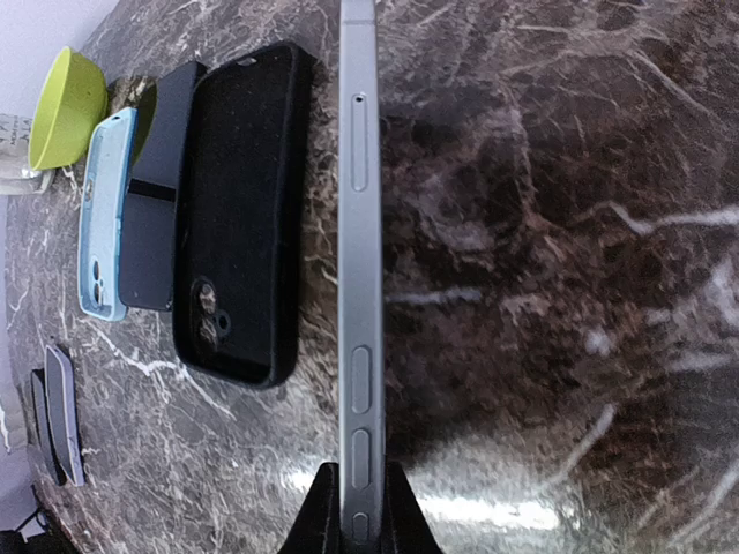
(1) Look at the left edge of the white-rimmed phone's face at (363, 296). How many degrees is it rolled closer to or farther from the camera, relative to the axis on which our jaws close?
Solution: 3° farther
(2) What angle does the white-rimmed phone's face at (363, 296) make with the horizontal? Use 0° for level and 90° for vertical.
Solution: 29°
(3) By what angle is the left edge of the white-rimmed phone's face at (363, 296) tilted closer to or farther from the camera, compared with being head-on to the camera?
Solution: 3° farther
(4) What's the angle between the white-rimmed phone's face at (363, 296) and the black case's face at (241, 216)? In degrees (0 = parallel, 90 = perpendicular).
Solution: 30°
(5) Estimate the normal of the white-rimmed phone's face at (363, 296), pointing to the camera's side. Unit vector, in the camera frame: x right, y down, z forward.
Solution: x=-0.03, y=-0.11, z=-0.99
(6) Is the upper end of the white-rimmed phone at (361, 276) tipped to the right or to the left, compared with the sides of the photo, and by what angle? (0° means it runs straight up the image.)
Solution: 1° left
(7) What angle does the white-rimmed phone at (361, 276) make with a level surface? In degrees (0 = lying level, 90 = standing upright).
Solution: 4°
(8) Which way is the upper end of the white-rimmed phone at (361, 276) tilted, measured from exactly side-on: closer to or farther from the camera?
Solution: farther
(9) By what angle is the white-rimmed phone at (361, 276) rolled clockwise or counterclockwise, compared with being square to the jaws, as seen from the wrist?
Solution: 0°
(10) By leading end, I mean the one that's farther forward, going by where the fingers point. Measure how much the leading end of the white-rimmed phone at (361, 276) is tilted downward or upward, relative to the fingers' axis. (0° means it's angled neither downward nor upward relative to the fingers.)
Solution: 59° up
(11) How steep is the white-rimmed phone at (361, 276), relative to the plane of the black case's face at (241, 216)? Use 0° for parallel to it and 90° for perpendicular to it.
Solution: 5°
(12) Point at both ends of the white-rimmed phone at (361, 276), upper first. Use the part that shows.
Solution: (357, 0) and (364, 553)
